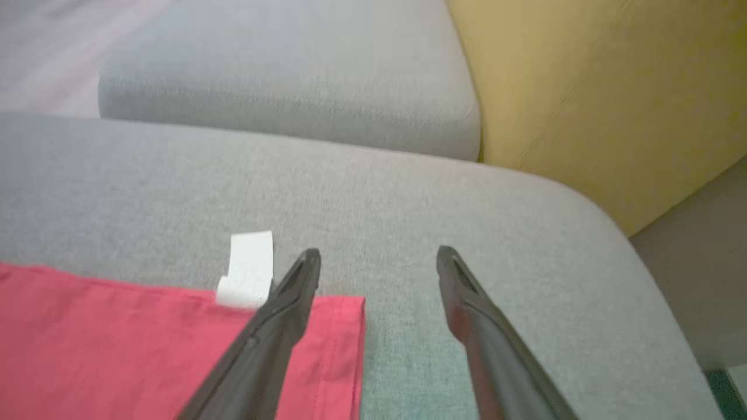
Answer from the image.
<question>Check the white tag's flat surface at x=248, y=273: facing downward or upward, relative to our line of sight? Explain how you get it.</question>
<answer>Normal (right, down, forward): (0.17, -0.68, -0.71)
Result: Upward</answer>
